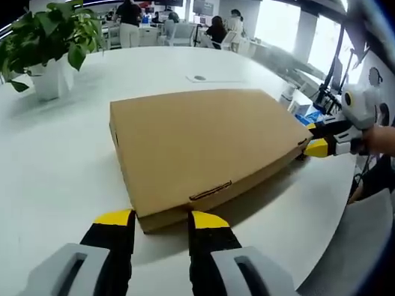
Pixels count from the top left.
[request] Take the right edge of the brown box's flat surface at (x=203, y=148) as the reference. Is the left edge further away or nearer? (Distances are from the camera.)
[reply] Nearer.
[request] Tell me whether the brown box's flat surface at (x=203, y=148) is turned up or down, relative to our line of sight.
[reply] Up.
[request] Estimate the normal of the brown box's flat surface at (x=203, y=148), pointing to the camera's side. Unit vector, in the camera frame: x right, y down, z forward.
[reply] x=0.21, y=-0.66, z=-0.73
